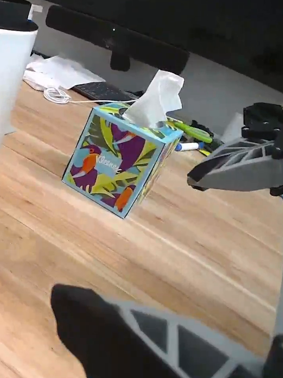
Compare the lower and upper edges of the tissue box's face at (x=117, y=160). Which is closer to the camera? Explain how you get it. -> Normal (right, down, forward): (-0.28, 0.27, -0.92)
Result: Upper.
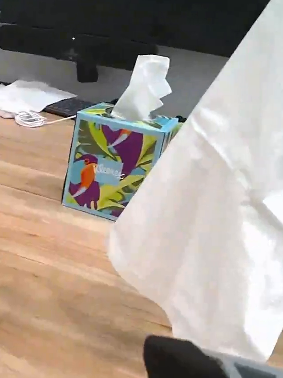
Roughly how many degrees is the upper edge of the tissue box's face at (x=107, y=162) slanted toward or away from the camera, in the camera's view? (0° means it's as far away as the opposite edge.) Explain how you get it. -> Normal (right, down, forward): (-0.20, 0.29, -0.94)
Result: Toward by 14 degrees.
